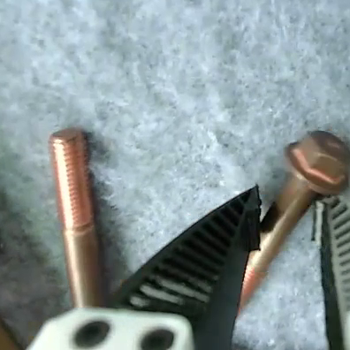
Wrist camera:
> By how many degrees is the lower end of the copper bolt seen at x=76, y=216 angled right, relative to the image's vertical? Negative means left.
8
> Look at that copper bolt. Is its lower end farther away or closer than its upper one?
farther away
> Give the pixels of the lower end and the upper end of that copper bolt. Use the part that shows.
x=88, y=308 and x=64, y=128
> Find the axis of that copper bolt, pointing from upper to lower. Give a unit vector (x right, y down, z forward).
(0.05, 0.91, 0.40)
